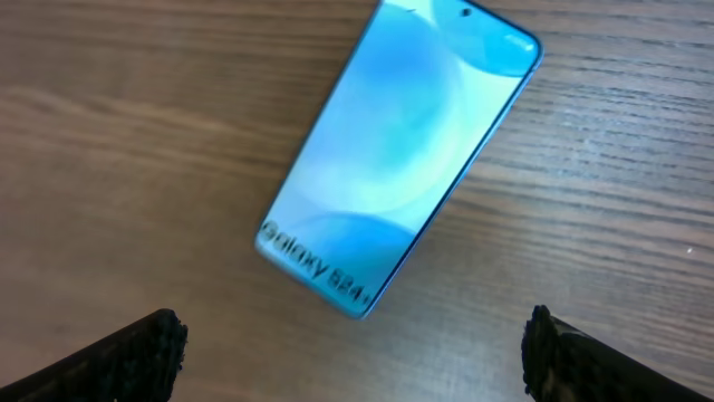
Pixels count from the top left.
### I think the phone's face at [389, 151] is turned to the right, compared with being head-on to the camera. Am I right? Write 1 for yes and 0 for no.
0

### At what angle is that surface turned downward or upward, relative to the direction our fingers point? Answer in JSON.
{"direction": "up", "degrees": 16}

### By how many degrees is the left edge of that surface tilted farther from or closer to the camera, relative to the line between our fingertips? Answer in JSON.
{"direction": "farther", "degrees": 15}

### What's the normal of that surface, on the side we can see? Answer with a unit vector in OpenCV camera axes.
(-0.26, 0.16, -0.95)

